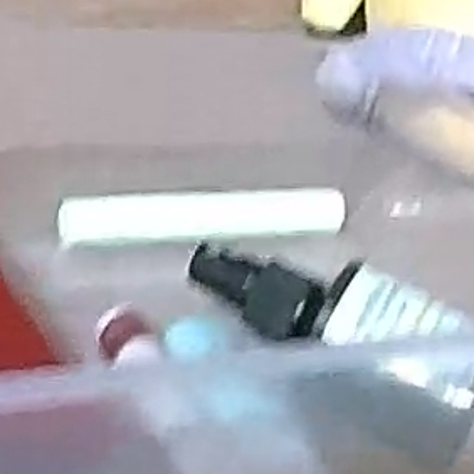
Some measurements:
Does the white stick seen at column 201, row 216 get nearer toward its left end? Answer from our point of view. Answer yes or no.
Yes

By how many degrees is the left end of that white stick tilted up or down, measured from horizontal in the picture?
3 degrees down

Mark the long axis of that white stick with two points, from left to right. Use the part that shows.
column 56, row 225 and column 345, row 210

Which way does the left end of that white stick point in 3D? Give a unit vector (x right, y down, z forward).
[-0.88, 0.05, -0.46]

